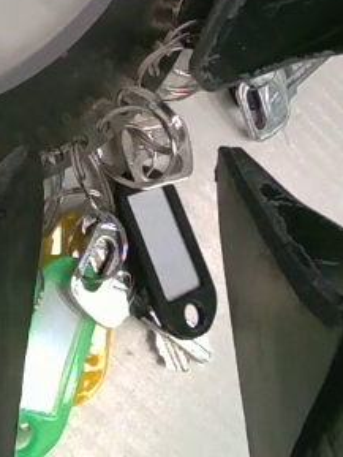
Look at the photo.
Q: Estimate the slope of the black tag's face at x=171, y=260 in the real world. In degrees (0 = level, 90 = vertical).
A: 6 degrees
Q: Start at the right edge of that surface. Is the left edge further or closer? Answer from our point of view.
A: Closer
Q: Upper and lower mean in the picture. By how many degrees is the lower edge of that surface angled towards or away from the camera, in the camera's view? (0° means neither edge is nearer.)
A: 2 degrees towards
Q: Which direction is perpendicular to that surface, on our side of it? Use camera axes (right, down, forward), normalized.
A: [0.56, -0.07, -0.83]
